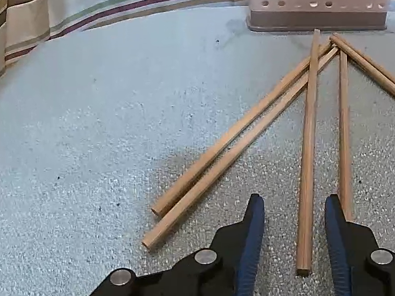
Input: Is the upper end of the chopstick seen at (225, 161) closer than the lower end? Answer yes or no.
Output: No
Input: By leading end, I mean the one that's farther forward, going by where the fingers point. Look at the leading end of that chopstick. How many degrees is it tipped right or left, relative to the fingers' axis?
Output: 27 deg right
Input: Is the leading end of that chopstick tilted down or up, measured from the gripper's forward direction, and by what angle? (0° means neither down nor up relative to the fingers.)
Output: 21 deg up
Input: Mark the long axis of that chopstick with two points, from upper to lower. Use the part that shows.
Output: (309, 78) and (145, 247)
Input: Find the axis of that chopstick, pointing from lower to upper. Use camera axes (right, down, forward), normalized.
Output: x=0.64, y=-0.56, z=0.52
